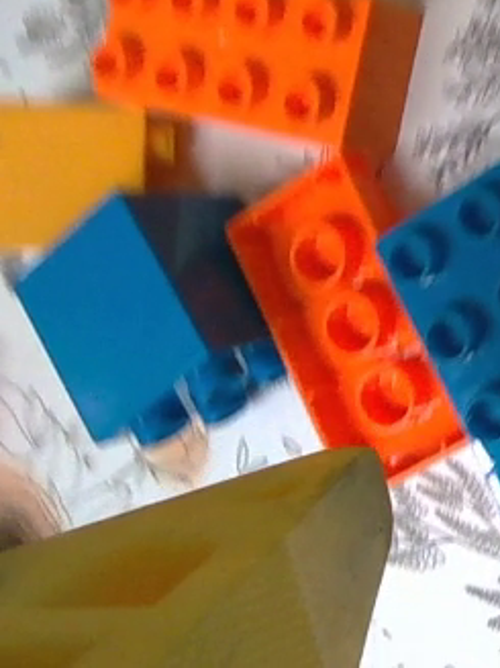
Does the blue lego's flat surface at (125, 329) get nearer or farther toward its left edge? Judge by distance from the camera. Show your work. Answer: Normal (right, down, forward): [-0.65, 0.12, -0.75]
Result: Farther.
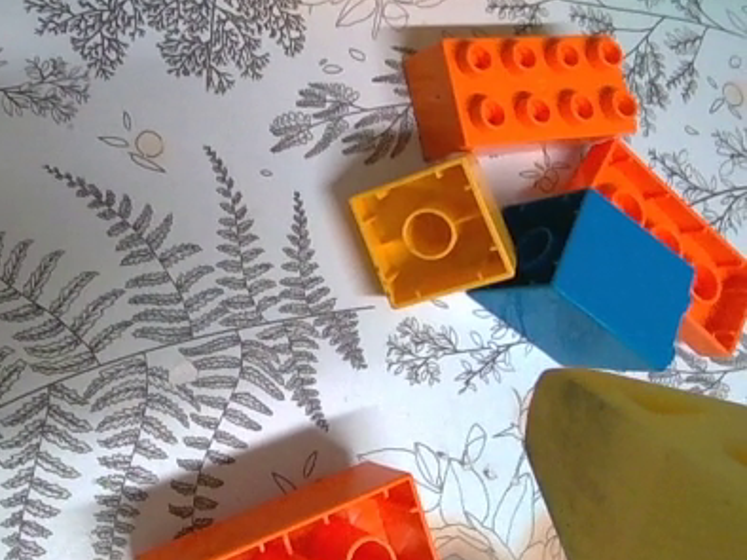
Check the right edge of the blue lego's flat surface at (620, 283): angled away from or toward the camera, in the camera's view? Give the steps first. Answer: Normal (right, down, forward): [0.53, -0.06, -0.85]
Result: Away from the camera.
